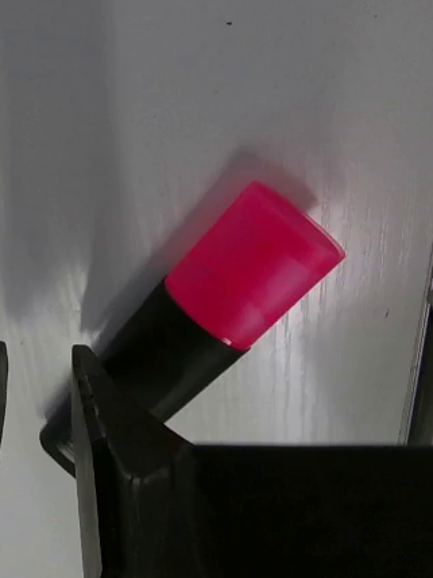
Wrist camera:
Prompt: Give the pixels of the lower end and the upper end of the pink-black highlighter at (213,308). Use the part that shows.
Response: (127,395) and (306,215)

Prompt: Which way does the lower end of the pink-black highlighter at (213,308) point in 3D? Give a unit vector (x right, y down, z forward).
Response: x=-0.63, y=0.68, z=0.38

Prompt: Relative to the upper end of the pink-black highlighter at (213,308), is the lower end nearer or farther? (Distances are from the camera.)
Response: Farther

